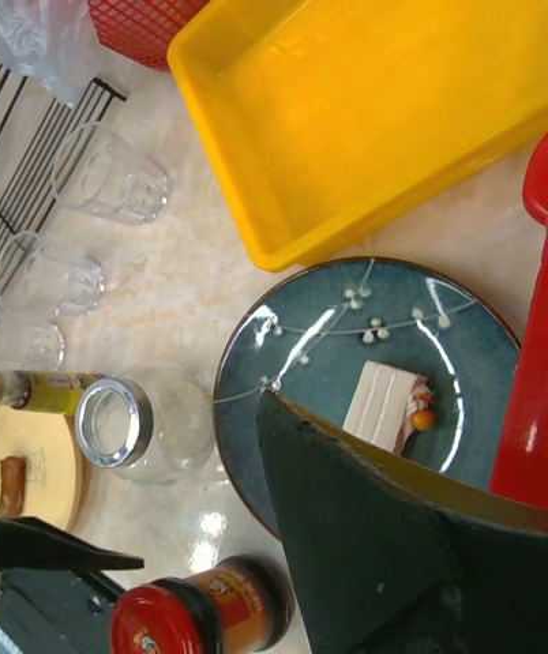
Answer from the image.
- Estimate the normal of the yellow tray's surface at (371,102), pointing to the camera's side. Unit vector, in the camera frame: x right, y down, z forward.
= (-0.44, -0.14, -0.89)
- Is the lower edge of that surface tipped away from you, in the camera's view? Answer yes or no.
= No
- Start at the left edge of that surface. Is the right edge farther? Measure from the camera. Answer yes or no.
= No
